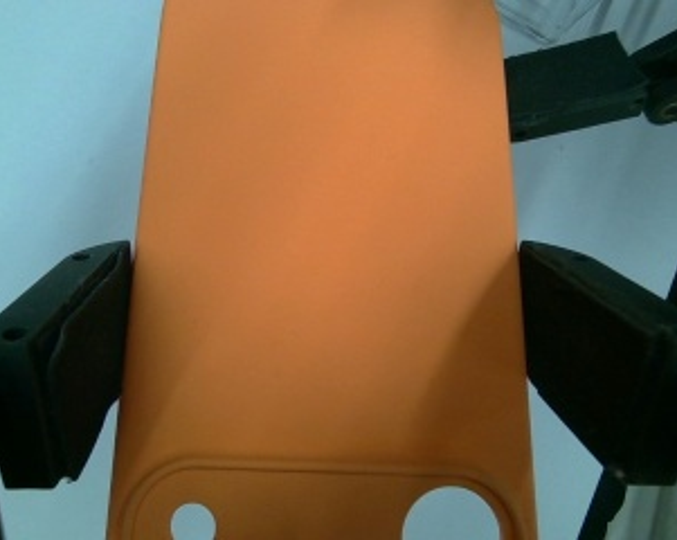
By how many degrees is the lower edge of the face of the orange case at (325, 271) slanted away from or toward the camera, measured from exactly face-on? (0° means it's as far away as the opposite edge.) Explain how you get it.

Normal (right, down, forward): [0.10, -0.17, -0.98]
Result: toward the camera by 10°

